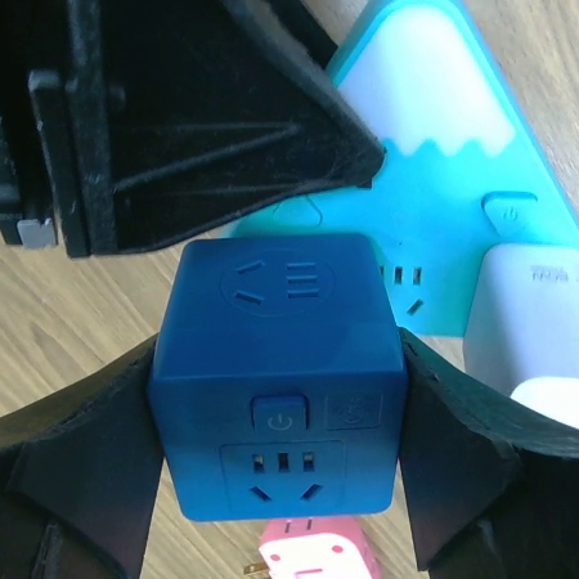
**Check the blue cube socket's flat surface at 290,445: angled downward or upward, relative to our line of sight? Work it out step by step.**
Normal (right, down, forward): (0.01, 0.52, -0.85)
Result: downward

